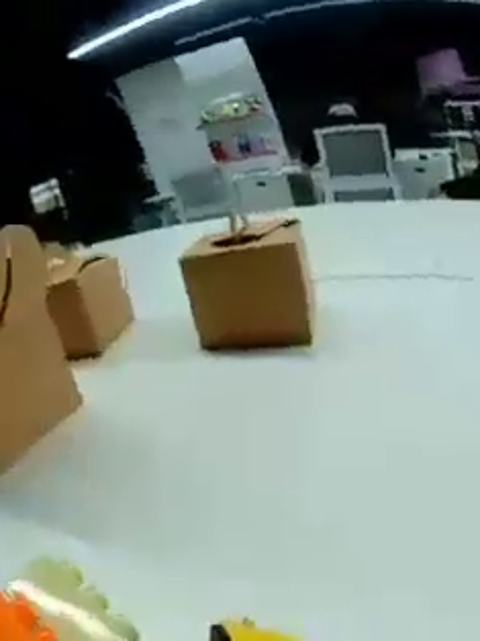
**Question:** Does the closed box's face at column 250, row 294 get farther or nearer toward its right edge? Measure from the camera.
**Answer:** nearer

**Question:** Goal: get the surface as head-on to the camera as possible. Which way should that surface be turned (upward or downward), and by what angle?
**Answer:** turn it 20° up

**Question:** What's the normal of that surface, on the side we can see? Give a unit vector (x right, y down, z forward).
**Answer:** x=-0.21, y=0.39, z=-0.89

